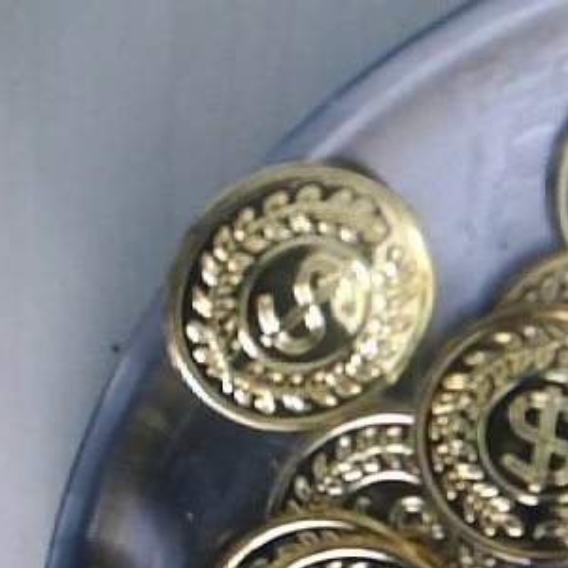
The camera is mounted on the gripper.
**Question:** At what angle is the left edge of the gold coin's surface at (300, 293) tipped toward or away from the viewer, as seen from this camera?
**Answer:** 11° toward the viewer.

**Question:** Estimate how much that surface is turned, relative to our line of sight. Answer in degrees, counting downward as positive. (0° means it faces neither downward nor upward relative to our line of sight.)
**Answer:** 15

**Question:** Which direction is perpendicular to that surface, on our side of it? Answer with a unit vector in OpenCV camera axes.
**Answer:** (0.17, 0.25, -0.95)

